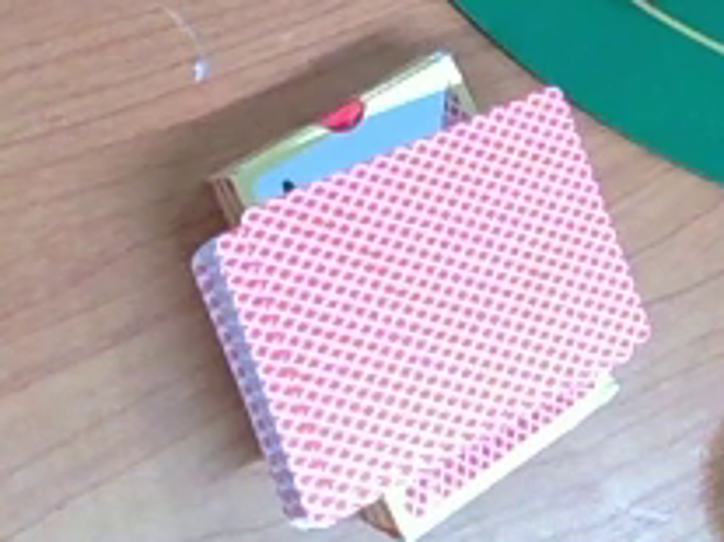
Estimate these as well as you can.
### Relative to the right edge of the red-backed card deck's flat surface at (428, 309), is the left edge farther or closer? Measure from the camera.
closer

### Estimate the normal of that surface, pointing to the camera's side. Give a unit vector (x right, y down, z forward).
[0.38, 0.03, -0.93]

